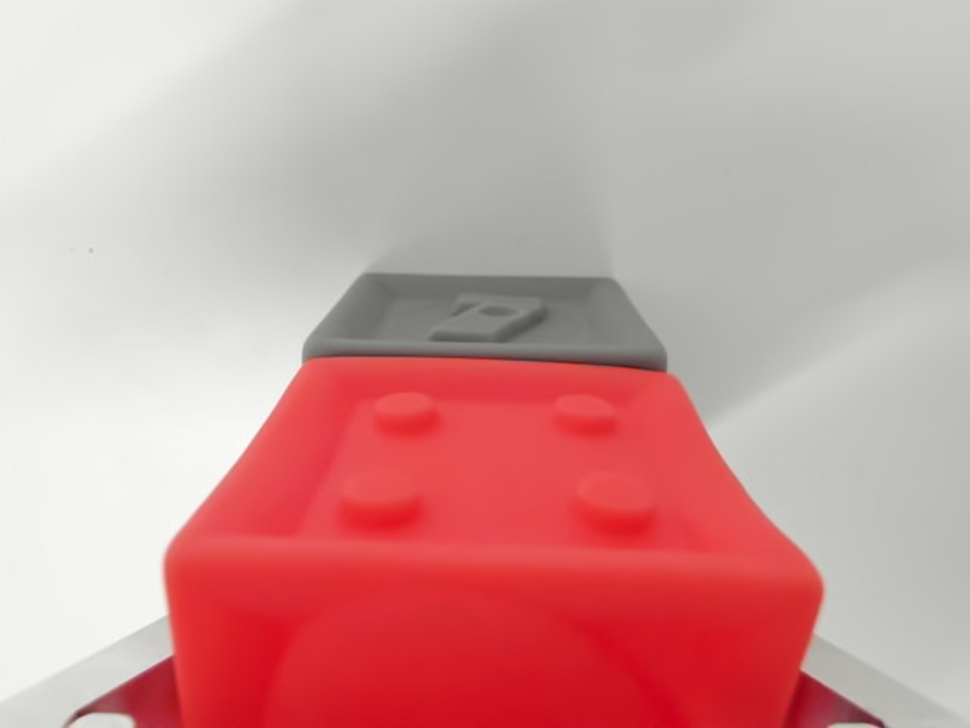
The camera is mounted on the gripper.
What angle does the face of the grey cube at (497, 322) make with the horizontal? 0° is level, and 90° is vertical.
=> 88°.
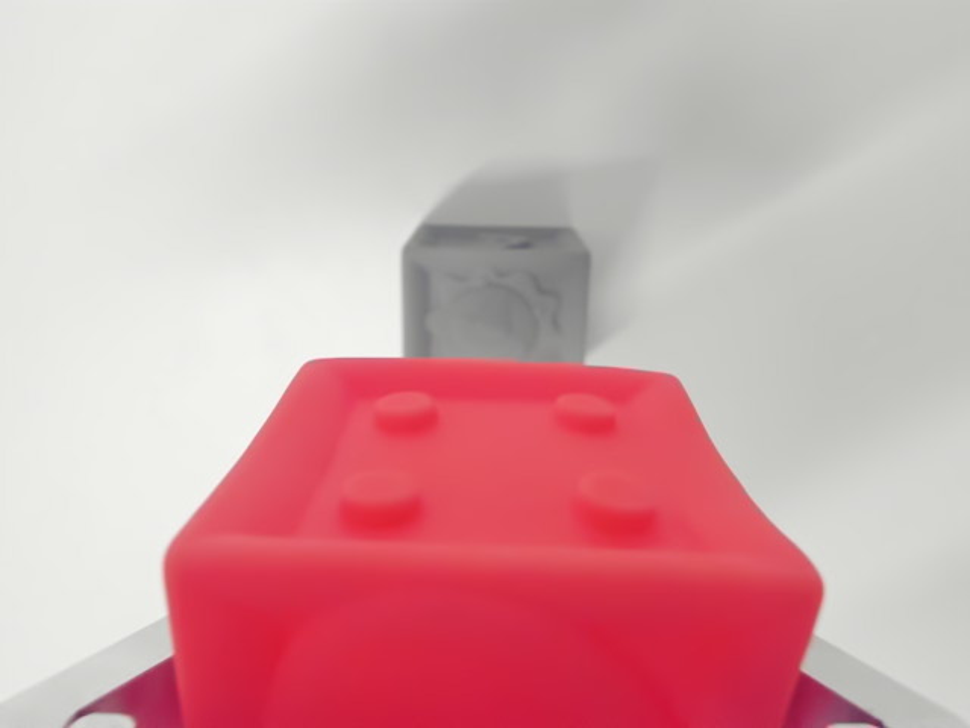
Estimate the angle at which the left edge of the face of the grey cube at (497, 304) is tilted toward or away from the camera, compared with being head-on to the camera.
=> 0°.
